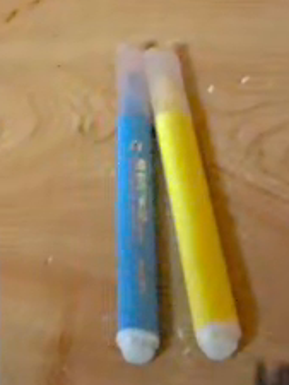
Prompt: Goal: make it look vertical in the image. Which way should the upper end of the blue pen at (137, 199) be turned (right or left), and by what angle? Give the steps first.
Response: Ends: upper (133, 47); lower (141, 363)
Result: turn it right by 1 degree

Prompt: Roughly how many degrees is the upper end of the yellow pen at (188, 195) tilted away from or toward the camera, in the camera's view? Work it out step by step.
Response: Ends: upper (157, 45); lower (222, 358)
Axis, lower to upper (right, down, forward): x=-0.12, y=-0.73, z=0.67
Result: away by 43 degrees

